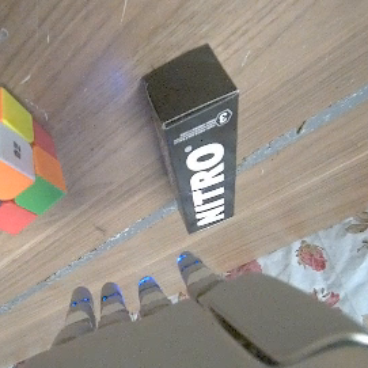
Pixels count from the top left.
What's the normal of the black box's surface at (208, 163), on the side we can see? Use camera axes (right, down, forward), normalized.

[0.34, 0.76, -0.56]

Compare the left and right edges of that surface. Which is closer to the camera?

The left edge

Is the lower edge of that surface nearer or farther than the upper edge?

Farther

